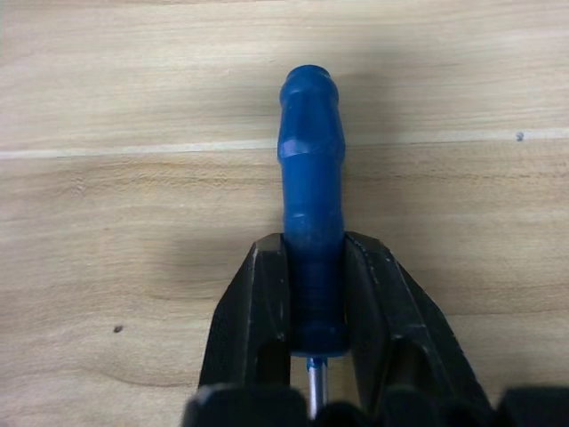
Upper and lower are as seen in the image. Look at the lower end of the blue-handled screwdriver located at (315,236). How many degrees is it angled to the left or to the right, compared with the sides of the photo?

2 deg to the right

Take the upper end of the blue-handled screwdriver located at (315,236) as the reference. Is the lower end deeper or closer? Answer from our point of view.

closer

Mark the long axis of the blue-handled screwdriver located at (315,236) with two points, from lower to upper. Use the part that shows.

(322,416) and (307,65)

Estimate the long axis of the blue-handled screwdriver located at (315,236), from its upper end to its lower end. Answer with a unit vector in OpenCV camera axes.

x=0.02, y=0.97, z=-0.25

